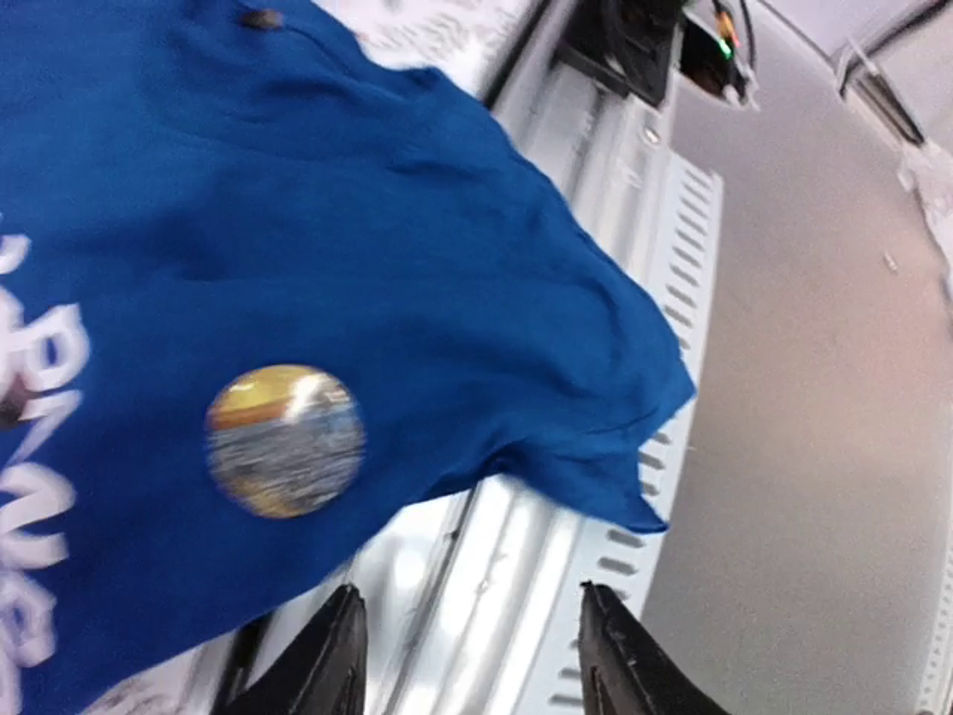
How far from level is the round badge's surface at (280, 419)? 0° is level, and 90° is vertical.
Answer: 14°
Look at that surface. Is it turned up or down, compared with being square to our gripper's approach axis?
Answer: up
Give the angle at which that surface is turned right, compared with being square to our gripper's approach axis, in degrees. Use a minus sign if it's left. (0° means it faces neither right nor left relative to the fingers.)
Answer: 8
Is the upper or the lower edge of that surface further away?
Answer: the upper edge
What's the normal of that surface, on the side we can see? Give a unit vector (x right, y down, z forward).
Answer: x=0.10, y=-0.28, z=-0.95
